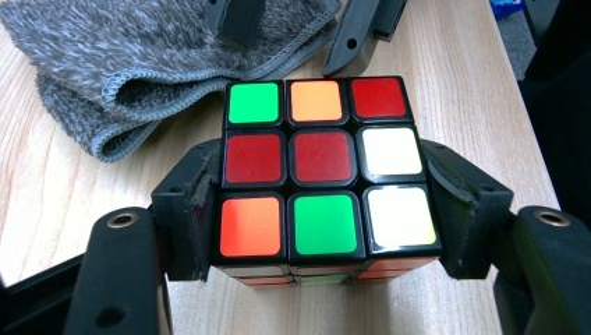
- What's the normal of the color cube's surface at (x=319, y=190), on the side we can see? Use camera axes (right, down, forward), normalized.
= x=-0.03, y=-0.43, z=-0.90
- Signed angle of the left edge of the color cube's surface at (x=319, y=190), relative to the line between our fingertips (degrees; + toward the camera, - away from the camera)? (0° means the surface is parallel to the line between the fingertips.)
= -1
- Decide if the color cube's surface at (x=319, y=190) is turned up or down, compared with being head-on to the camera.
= Up
